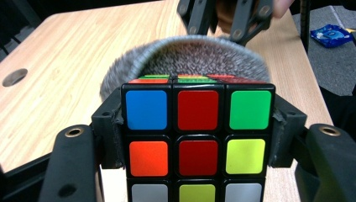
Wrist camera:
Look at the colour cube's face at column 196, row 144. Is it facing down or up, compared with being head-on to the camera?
down
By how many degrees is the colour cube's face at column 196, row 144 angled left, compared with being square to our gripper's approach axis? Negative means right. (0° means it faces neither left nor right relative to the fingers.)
-1
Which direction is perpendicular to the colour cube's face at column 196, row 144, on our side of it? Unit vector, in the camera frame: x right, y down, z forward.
(0.02, 0.22, -0.98)
